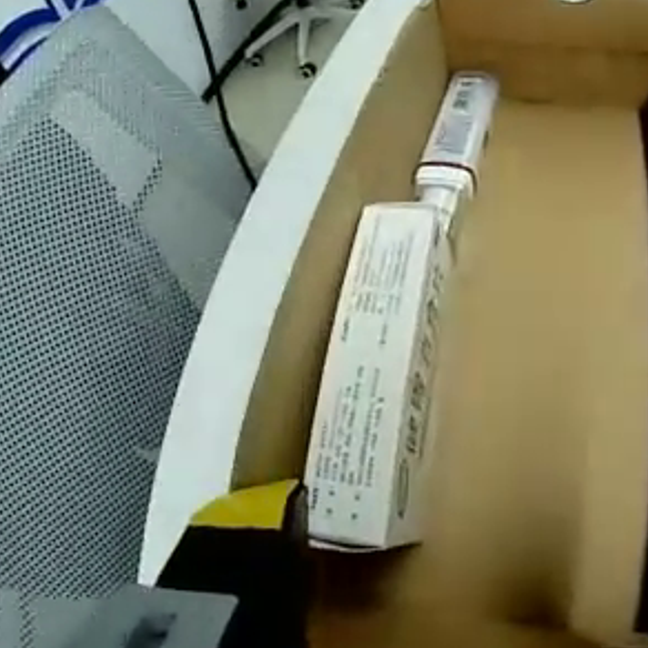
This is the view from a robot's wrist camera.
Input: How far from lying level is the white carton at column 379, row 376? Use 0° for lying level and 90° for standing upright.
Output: 4°
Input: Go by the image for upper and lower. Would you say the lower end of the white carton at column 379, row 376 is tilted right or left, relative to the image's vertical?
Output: left
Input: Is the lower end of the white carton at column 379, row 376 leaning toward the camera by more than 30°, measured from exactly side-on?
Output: no
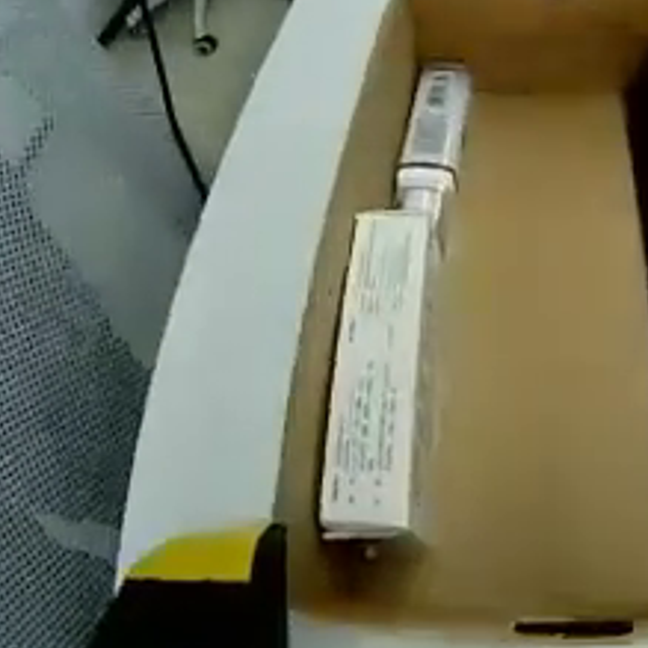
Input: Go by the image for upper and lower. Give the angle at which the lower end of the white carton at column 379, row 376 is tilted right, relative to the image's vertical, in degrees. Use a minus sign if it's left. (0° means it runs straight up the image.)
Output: -5
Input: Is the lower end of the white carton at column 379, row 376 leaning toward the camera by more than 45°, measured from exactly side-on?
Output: no
